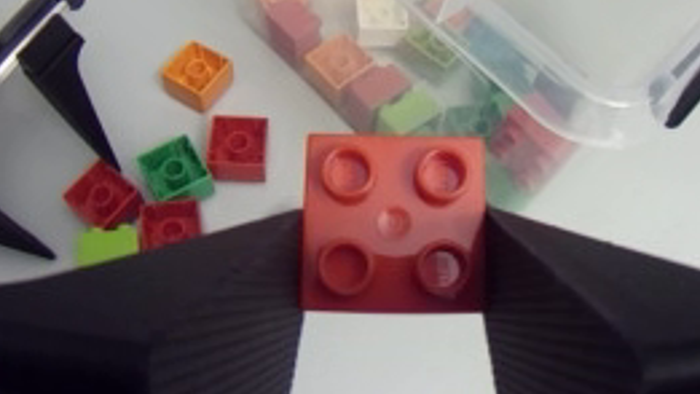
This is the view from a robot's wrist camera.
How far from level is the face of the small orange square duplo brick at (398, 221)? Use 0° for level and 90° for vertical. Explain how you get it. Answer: Normal (right, down, forward): (-0.09, -0.06, -0.99)
Up: (0.06, -0.46, -0.88)
Result: 26°.
